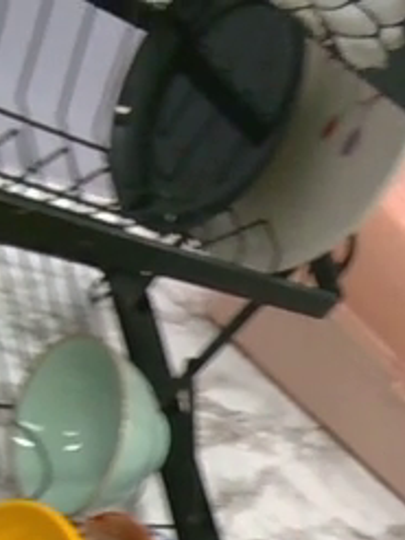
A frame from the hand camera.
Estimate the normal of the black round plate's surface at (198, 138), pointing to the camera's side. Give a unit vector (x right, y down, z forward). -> x=-0.47, y=-0.18, z=-0.87
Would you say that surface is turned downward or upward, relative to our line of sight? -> up
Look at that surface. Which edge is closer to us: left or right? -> right
